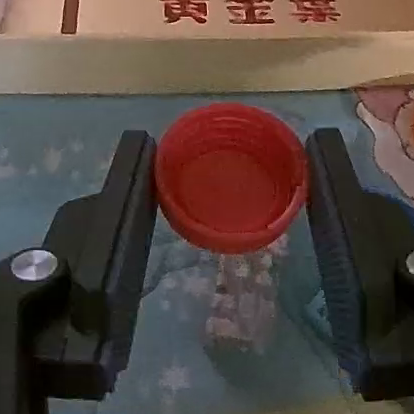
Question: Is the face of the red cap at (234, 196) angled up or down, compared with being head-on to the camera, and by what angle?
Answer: 14° up

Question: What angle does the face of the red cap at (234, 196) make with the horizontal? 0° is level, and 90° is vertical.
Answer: 14°

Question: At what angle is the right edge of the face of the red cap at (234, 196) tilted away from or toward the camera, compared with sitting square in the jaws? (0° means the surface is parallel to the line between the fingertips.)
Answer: 1° away from the camera

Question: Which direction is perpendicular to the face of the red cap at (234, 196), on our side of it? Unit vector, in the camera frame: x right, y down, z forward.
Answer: x=-0.02, y=-0.22, z=-0.98

